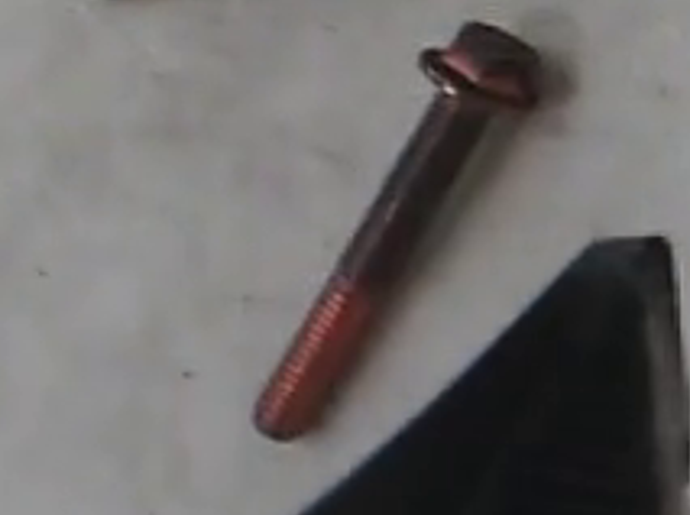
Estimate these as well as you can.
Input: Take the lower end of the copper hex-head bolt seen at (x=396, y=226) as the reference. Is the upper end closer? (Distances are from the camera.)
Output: yes
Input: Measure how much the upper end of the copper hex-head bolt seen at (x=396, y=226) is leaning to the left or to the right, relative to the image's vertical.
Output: 30° to the right
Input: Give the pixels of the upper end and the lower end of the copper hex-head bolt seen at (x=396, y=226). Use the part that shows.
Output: (x=506, y=33) and (x=274, y=439)
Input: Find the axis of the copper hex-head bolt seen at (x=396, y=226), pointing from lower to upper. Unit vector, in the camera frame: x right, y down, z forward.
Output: (0.41, -0.81, -0.41)
